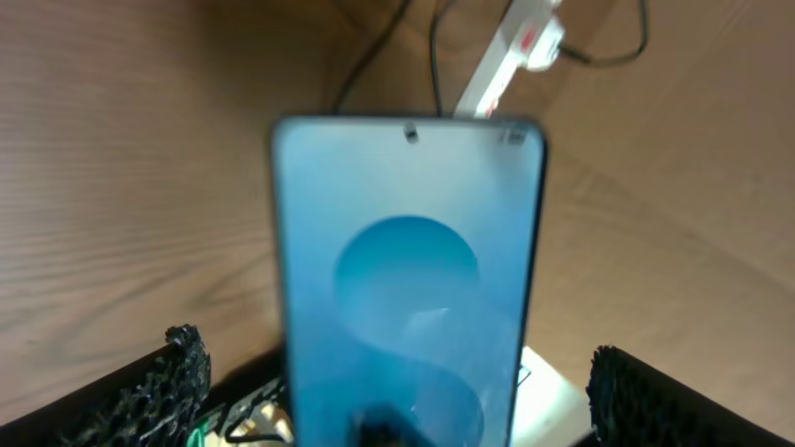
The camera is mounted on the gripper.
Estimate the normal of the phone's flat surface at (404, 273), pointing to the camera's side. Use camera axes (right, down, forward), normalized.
x=-0.02, y=0.32, z=-0.95
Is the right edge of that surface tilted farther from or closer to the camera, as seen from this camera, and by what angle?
0 degrees.
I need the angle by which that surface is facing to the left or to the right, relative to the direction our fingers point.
To the left by 1 degree.
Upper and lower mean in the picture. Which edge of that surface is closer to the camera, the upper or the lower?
The upper edge.
